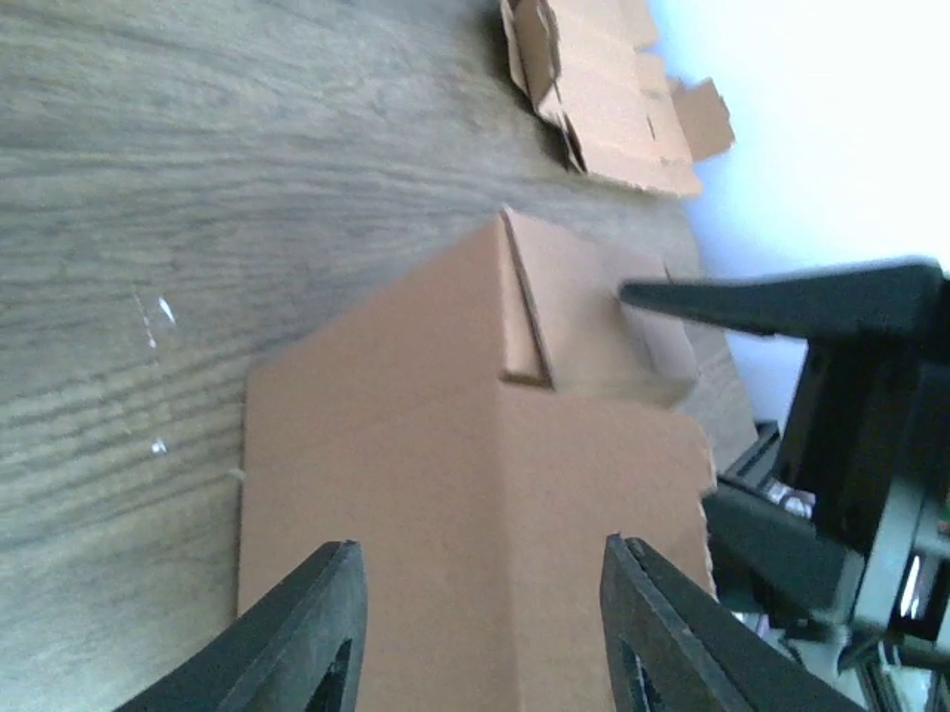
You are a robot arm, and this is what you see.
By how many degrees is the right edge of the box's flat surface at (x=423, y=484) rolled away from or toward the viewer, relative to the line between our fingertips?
toward the viewer by 47°
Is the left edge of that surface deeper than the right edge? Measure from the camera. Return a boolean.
true
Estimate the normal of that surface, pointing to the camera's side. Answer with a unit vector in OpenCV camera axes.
[-0.75, -0.19, -0.64]
